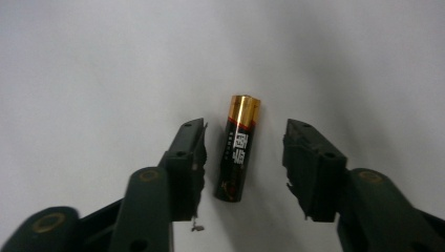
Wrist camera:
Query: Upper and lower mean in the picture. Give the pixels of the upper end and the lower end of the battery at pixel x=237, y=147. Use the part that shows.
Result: x=245, y=95 and x=227, y=201
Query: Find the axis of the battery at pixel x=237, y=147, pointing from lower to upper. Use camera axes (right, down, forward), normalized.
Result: [0.17, -0.99, 0.00]
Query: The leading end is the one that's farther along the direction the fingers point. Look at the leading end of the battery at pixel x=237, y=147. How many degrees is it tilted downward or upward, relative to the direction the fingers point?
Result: 72 degrees up
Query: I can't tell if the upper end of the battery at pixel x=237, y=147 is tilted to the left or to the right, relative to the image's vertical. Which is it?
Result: right
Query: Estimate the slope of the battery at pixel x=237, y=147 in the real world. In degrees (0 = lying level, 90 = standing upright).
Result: 2 degrees
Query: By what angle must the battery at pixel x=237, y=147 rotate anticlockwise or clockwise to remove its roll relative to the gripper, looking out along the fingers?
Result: turn it 10 degrees anticlockwise
